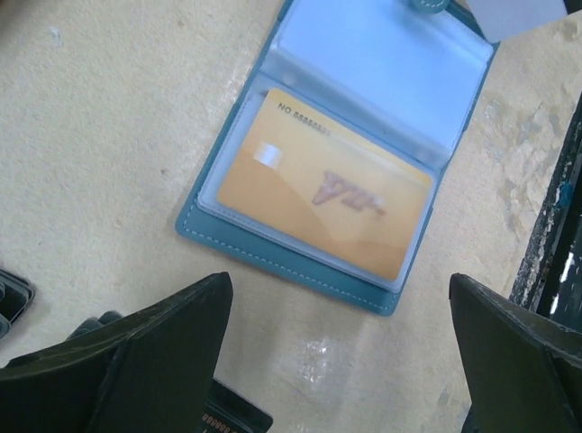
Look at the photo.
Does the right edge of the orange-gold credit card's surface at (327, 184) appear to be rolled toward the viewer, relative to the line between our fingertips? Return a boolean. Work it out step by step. Normal (right, down, forward): [0.19, -0.05, -0.98]
Line between the fingertips: [0.99, 0.01, -0.16]
Result: false
